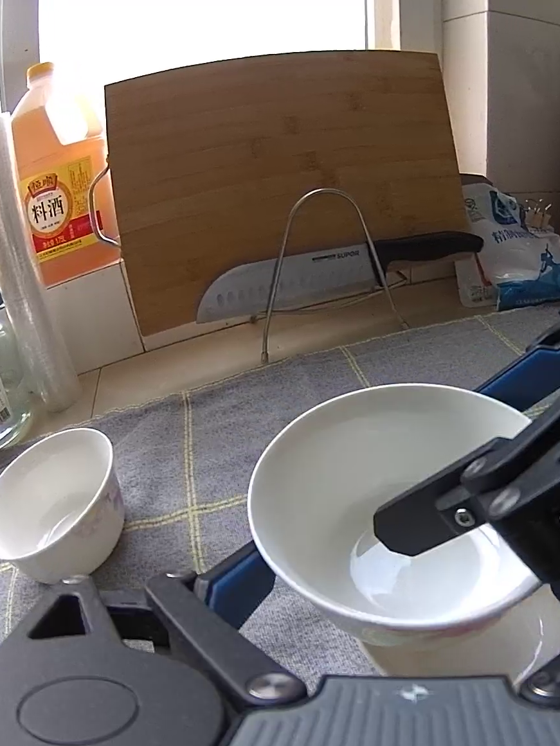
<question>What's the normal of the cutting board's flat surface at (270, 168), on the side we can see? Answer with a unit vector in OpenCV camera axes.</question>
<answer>(0.21, 0.16, -0.96)</answer>
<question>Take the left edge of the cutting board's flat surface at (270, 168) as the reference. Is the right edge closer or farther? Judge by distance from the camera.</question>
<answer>Farther.</answer>
